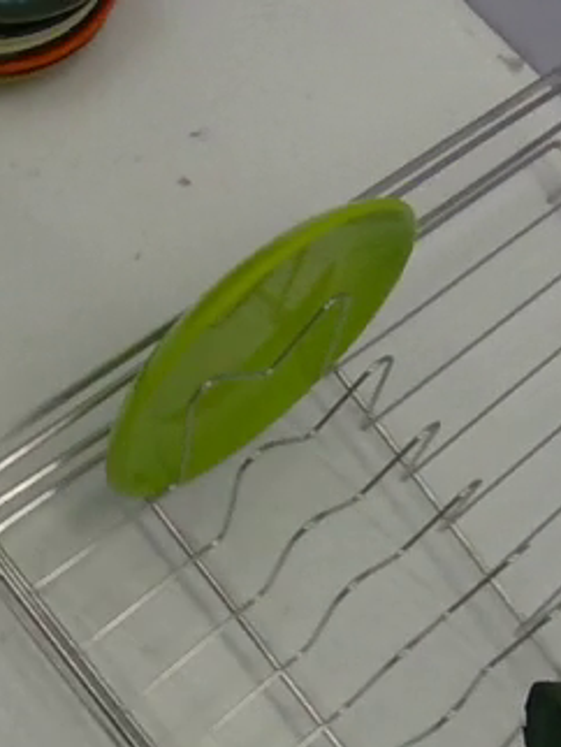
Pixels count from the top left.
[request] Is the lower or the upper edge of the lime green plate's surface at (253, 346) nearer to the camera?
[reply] upper
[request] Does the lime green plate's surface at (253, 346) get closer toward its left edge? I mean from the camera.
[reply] yes
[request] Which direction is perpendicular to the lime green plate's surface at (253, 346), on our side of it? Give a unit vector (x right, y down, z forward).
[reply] x=0.65, y=0.68, z=-0.34
